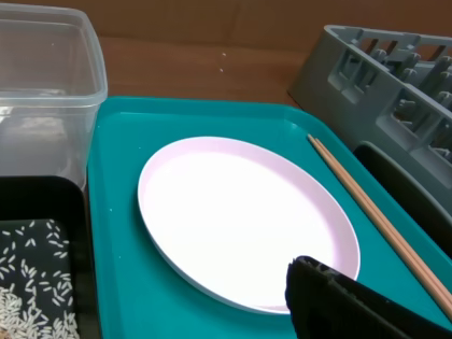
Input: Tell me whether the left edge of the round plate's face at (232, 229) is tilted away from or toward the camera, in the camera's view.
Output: Toward the camera.
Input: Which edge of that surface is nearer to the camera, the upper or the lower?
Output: The lower edge.
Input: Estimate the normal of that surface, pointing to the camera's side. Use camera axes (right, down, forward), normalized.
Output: (0.33, -0.70, -0.64)
